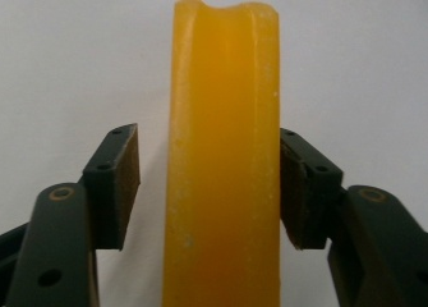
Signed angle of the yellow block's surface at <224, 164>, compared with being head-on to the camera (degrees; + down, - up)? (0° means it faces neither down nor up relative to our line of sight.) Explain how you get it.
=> Normal (right, down, forward): x=0.15, y=-0.13, z=-0.98
Result: -5
